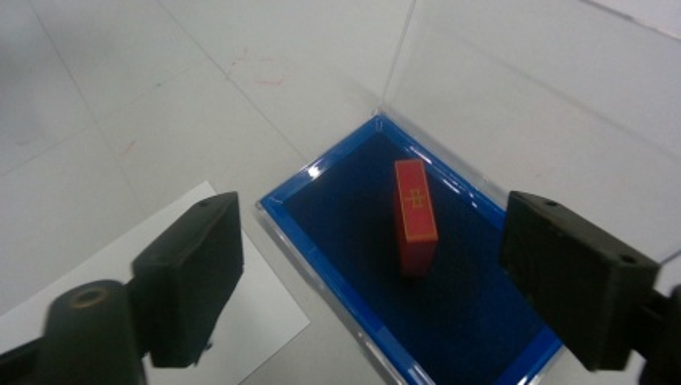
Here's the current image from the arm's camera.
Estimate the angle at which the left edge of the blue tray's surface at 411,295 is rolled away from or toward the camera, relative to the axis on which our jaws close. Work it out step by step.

Normal (right, down, forward): [-0.11, -0.48, -0.87]
Line between the fingertips: [1.00, 0.01, 0.01]
Result: 7° away from the camera

